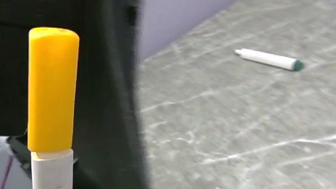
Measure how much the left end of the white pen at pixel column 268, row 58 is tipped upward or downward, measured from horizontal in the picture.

Up by 13 degrees.

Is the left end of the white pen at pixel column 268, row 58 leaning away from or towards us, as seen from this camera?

Away.

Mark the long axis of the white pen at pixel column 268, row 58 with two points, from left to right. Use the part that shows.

column 234, row 51 and column 303, row 67

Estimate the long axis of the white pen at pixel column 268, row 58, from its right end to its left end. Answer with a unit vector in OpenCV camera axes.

(-0.58, -0.28, 0.76)

